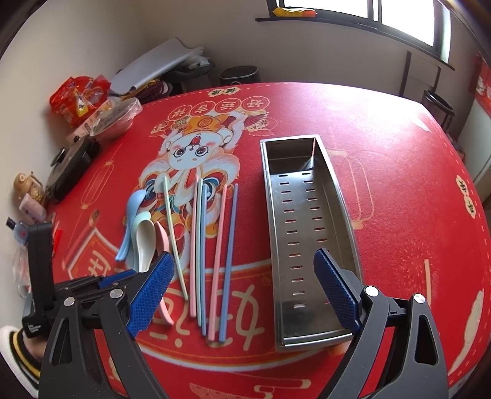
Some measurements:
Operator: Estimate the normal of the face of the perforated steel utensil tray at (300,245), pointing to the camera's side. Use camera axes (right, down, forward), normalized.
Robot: (-0.17, -0.55, -0.82)
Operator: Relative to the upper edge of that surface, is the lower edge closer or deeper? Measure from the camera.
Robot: Closer.
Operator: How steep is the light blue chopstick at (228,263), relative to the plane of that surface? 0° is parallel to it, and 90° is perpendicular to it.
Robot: 0 deg.
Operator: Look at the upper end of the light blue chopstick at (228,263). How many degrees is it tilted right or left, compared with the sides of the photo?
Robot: Right by 5 deg.
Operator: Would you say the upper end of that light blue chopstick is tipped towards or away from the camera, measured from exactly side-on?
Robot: Away.
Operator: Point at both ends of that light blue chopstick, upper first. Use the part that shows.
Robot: (236,183) and (222,342)
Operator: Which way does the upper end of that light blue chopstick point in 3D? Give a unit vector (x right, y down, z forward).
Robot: (0.06, -0.83, 0.55)
